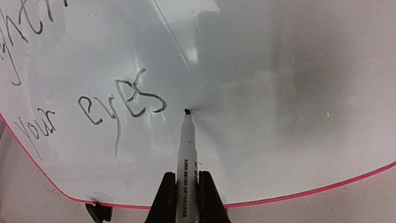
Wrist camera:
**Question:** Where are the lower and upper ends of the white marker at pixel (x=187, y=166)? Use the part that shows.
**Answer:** (x=187, y=222) and (x=188, y=109)

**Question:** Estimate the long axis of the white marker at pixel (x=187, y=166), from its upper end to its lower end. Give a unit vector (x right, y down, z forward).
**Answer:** (0.04, 0.40, -0.91)

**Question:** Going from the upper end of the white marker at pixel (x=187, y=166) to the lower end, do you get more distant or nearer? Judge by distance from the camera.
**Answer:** Nearer.

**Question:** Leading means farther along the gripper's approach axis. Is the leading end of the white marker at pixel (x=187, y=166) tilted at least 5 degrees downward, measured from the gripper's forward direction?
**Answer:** Yes.

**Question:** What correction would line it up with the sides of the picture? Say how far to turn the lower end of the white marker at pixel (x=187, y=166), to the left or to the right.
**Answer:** Turn it 1 degree right.

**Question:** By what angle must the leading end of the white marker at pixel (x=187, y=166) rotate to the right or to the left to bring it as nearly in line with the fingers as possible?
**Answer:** 0 degrees.

